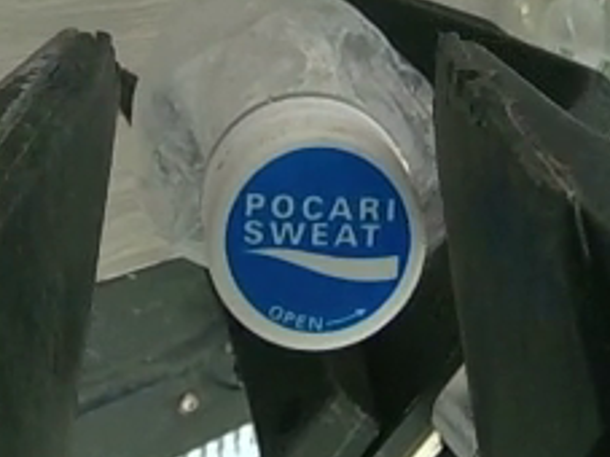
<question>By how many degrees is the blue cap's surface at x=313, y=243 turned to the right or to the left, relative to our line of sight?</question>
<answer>1° to the right</answer>
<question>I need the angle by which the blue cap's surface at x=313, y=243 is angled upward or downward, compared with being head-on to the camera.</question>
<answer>14° downward</answer>
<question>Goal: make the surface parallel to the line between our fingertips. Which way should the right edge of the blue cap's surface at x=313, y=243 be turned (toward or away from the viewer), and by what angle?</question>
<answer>turn it 1° away from the viewer</answer>
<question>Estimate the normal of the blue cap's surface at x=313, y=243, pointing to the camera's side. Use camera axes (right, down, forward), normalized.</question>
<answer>x=0.01, y=0.22, z=-0.97</answer>
